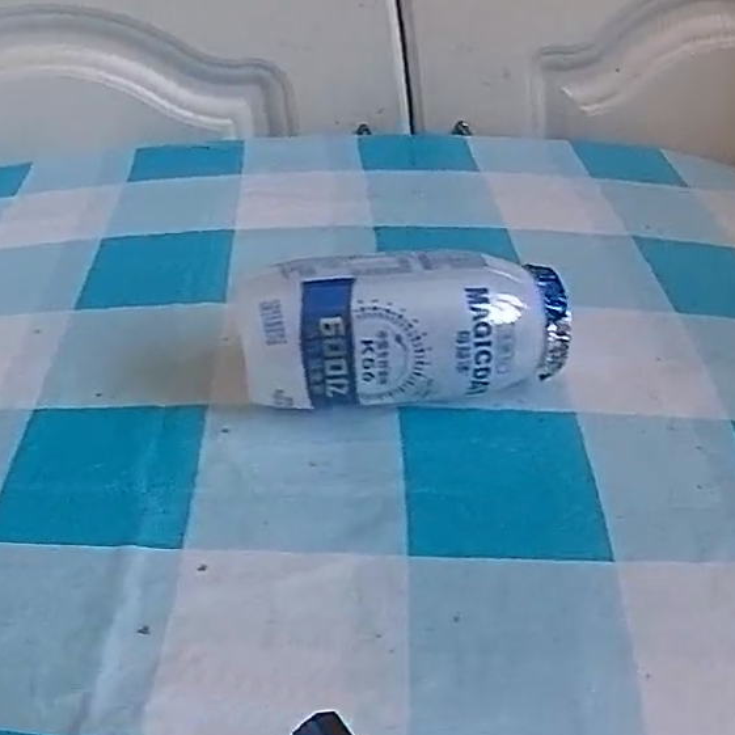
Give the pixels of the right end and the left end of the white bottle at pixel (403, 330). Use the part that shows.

(570, 327) and (234, 338)

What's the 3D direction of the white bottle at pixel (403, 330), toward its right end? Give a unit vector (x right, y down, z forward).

(0.98, -0.05, 0.17)

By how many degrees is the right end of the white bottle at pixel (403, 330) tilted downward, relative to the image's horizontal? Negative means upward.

-2

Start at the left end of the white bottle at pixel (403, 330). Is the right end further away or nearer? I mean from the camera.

further away

